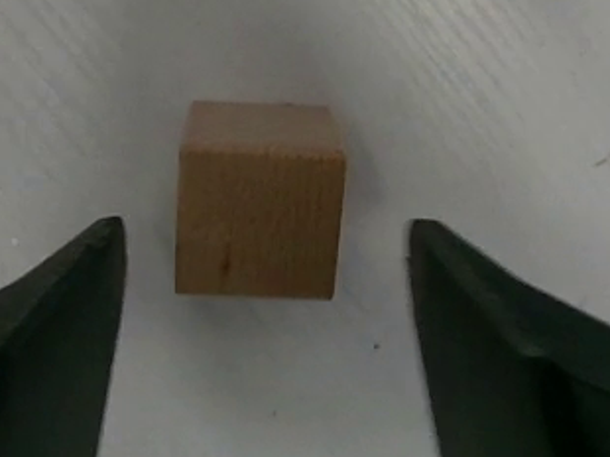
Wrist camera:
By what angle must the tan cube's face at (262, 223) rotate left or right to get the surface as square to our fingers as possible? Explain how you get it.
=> Normal (right, down, forward): x=0.05, y=0.41, z=-0.91
Fingers: x=-0.02, y=-0.85, z=0.53
Result: turn it 1° left
